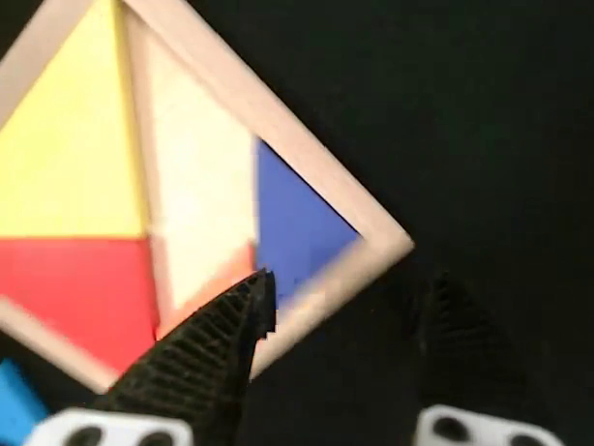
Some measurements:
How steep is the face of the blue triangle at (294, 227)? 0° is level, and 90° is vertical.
2 degrees.

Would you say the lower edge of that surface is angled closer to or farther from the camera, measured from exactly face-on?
Farther.

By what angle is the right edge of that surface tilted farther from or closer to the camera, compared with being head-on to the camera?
0 degrees.

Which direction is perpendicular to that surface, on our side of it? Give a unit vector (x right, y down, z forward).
(0.00, 0.32, -0.95)

